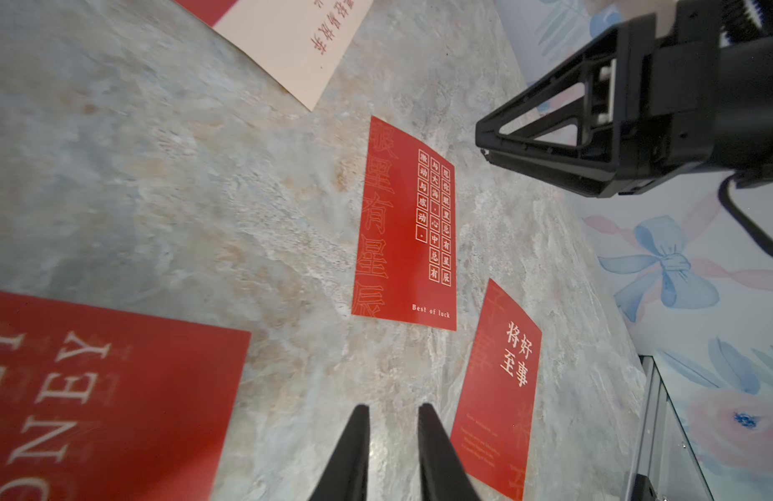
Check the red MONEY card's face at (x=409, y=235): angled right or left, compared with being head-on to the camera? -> Right.
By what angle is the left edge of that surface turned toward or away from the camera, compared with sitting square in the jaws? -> 36 degrees toward.
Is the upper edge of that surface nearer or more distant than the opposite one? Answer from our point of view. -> More distant.
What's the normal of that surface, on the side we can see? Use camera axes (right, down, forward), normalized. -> (0.56, -0.24, -0.79)
